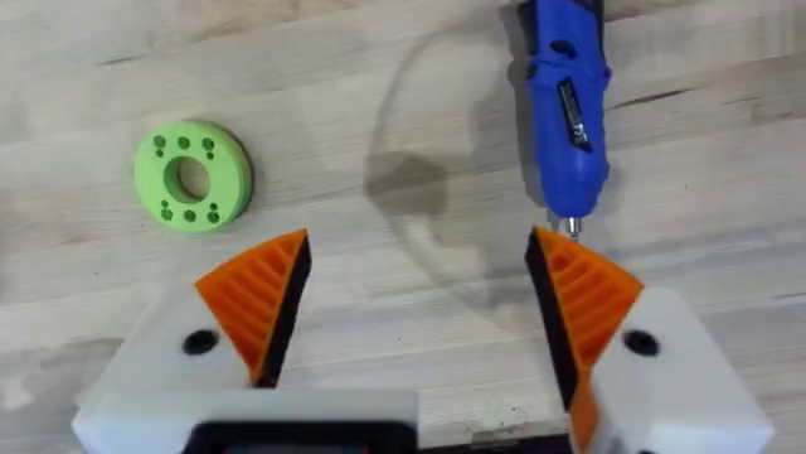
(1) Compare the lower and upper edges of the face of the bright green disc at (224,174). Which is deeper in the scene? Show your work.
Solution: Normal (right, down, forward): (-0.10, 0.26, -0.96)
Result: Lower
